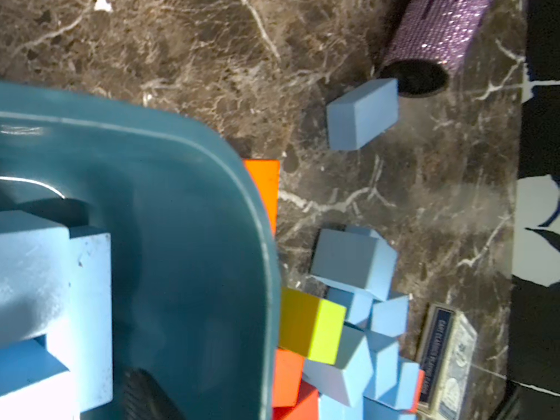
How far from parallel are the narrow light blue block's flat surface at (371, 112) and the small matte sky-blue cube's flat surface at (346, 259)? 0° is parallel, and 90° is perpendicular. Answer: 90 degrees
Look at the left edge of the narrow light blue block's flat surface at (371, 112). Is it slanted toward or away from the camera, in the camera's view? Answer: Toward
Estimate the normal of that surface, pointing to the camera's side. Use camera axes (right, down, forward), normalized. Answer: x=0.88, y=0.15, z=-0.44
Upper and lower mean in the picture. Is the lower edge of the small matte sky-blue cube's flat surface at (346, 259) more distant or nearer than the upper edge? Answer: Nearer
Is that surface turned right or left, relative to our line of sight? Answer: Left
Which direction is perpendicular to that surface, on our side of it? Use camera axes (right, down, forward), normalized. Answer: x=-0.39, y=-0.32, z=-0.86
